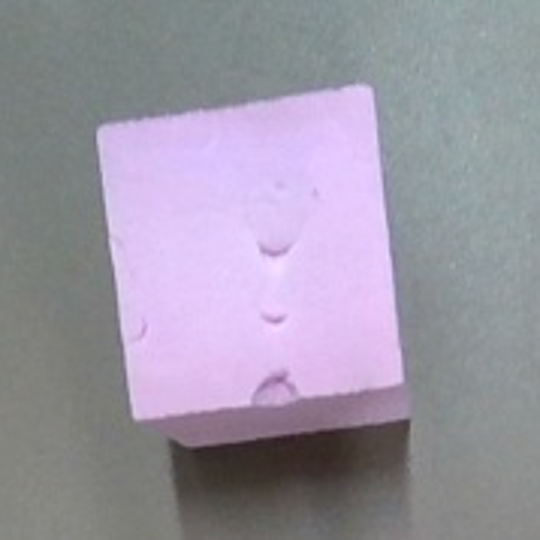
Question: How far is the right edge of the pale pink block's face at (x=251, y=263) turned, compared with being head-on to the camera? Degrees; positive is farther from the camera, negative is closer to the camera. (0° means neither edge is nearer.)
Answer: -8

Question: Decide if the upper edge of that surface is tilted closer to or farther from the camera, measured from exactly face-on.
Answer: farther

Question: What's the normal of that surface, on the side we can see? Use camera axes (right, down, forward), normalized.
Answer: (-0.12, -0.20, -0.97)

